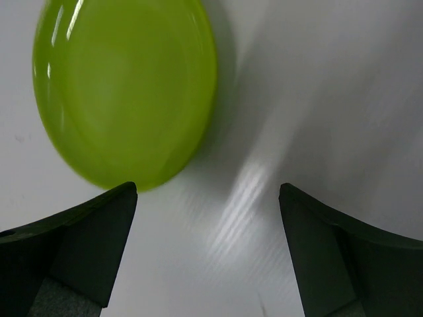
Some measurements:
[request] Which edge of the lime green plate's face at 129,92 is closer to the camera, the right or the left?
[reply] The right edge.
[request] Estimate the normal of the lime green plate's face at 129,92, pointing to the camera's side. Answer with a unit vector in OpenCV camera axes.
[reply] x=-0.43, y=0.15, z=-0.89
